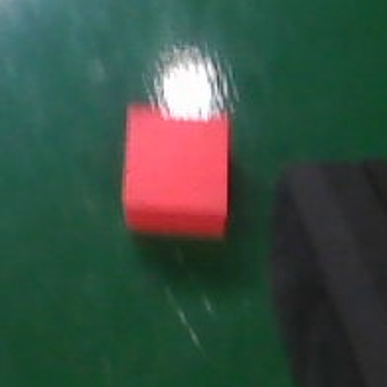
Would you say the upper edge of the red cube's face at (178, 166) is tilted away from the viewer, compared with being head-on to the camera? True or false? true
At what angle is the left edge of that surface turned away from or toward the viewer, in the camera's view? away from the viewer by 1°
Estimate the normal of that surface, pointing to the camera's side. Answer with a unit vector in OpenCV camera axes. [0.00, -0.32, -0.95]
